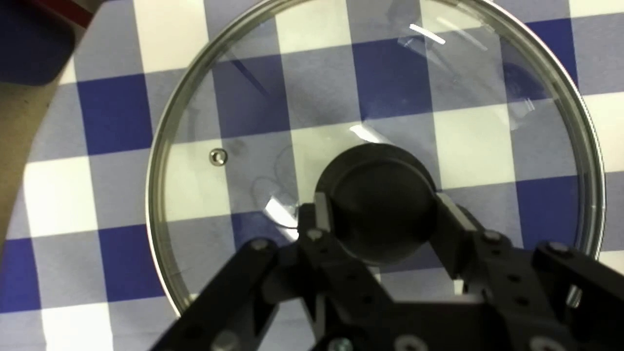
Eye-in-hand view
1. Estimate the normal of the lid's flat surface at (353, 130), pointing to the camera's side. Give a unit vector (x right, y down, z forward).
(-0.05, 0.04, -1.00)
